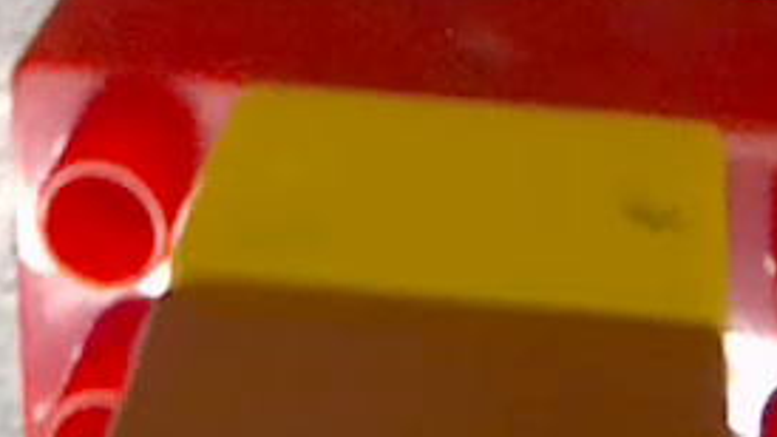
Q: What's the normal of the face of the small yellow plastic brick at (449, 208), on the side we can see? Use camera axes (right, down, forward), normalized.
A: [0.01, -0.82, -0.57]
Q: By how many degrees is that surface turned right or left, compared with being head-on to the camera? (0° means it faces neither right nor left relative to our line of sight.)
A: Right by 2°.
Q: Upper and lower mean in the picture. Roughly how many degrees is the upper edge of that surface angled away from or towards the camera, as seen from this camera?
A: Away by 55°.
